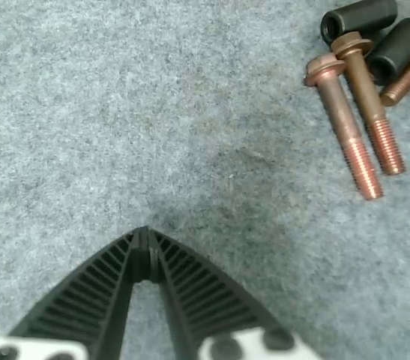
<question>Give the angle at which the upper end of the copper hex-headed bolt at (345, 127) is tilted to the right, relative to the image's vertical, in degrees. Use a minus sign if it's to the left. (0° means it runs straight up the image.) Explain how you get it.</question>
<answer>Ends: upper (316, 57); lower (374, 198)
Result: -22</answer>
